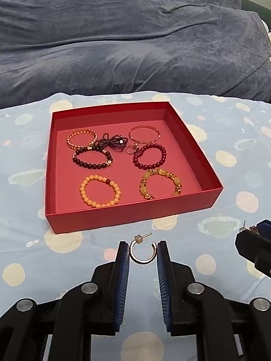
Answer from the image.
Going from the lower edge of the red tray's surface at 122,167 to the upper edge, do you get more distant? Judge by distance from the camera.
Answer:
yes
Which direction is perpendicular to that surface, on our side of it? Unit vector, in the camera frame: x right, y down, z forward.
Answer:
x=0.06, y=-0.64, z=-0.76
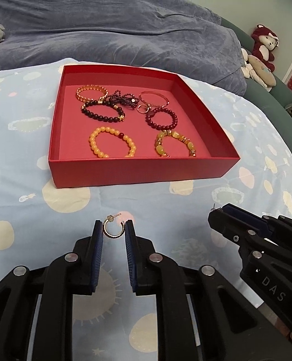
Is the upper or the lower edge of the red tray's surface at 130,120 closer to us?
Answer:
lower
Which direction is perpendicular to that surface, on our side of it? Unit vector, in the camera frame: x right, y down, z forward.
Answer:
x=0.29, y=-0.50, z=-0.81
